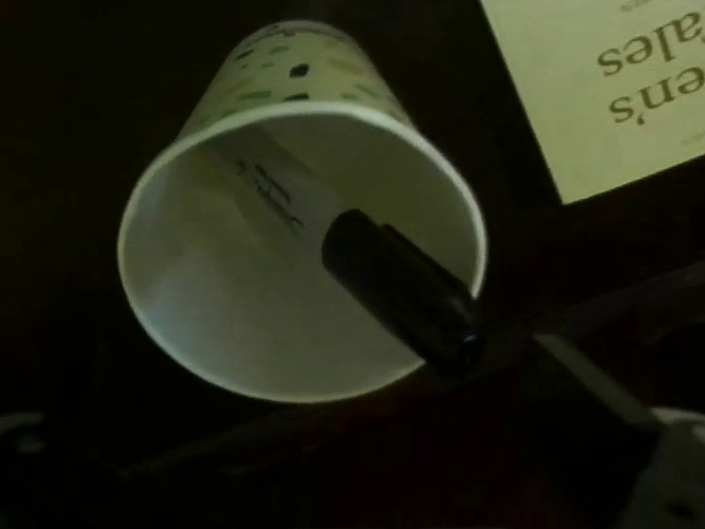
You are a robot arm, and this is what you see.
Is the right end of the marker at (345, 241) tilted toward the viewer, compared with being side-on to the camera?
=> Yes.
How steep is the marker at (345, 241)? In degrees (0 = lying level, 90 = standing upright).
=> 59°.
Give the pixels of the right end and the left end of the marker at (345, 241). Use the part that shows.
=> (482, 357) and (217, 132)
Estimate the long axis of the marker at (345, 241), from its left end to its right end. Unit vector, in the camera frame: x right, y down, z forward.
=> (0.56, 0.50, -0.66)
